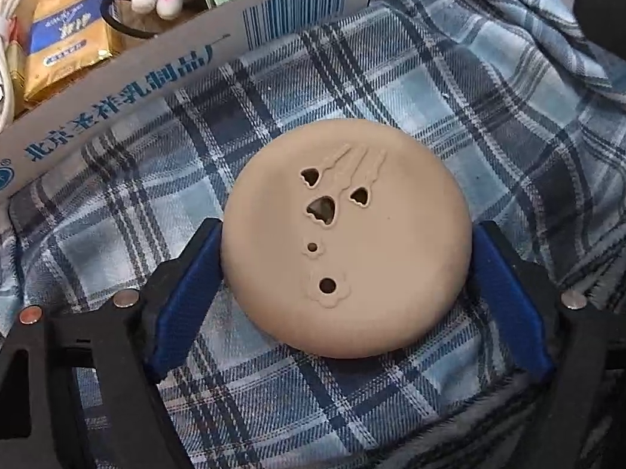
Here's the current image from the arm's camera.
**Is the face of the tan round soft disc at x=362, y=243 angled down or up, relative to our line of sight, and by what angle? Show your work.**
Normal (right, down, forward): x=-0.08, y=-0.25, z=-0.97
Result: 13° up

